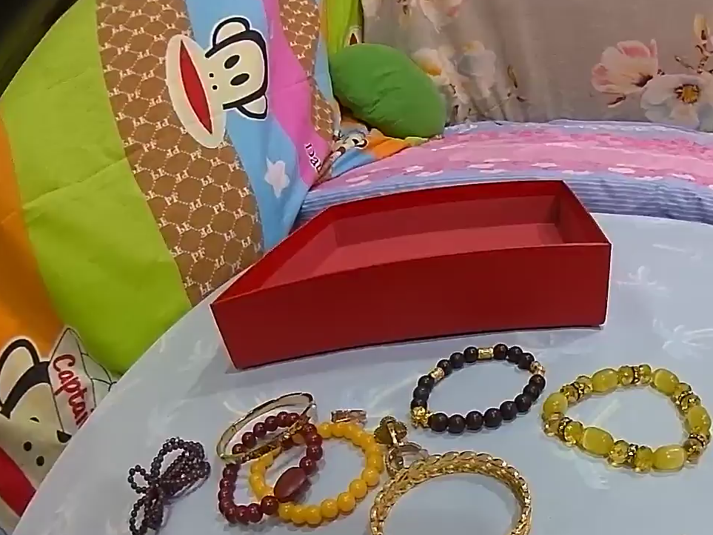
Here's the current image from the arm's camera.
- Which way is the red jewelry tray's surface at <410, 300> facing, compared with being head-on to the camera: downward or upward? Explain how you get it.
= Normal (right, down, forward): [-0.25, 0.38, -0.89]
Result: Down
